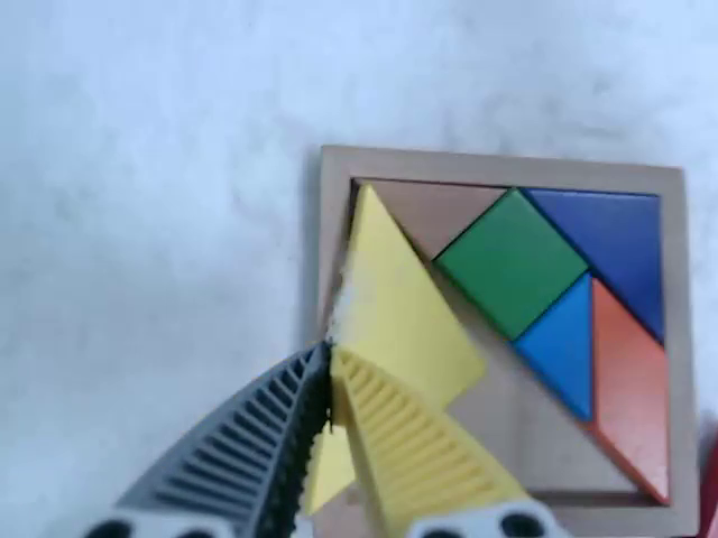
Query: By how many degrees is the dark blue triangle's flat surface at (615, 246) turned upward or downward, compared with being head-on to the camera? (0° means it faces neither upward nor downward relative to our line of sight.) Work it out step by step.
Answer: Normal (right, down, forward): [0.14, -0.04, -0.99]
Result: Up by 6°
